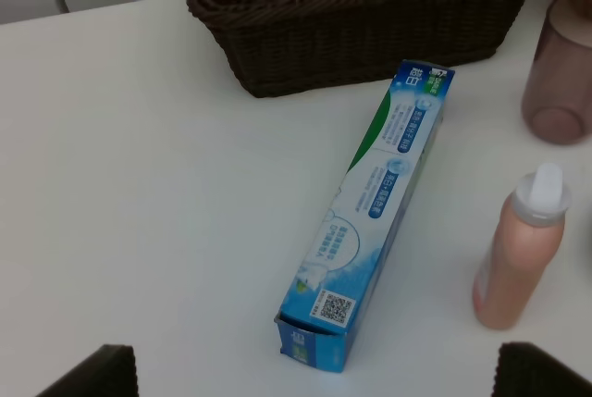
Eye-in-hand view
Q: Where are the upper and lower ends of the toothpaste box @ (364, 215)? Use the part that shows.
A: (433, 62) and (298, 361)
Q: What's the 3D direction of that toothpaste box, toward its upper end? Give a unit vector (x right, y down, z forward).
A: [0.40, -0.73, 0.55]
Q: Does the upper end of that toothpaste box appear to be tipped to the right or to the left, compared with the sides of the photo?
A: right
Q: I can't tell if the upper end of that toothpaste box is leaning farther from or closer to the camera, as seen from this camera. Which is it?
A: farther
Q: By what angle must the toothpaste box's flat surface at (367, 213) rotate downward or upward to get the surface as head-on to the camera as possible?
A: turn it down by 37°
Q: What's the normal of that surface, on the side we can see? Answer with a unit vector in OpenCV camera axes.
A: [-0.06, -0.62, -0.78]
